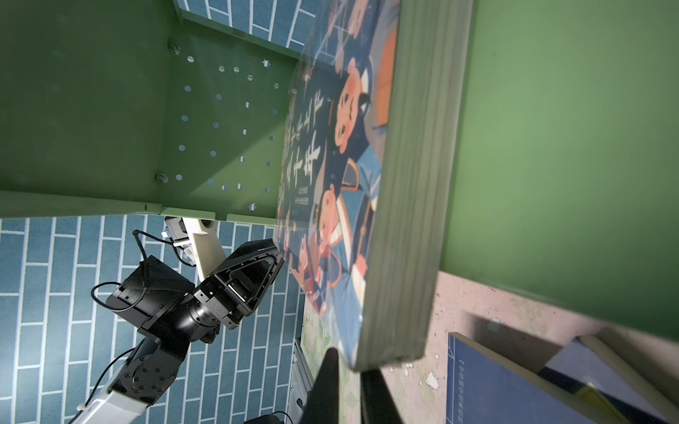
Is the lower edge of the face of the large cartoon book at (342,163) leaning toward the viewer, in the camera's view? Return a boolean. True
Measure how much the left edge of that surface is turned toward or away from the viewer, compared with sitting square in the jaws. Away by 67 degrees.
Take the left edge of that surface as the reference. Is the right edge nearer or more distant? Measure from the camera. Nearer.
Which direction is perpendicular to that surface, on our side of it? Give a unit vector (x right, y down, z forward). x=-0.93, y=-0.11, z=-0.36
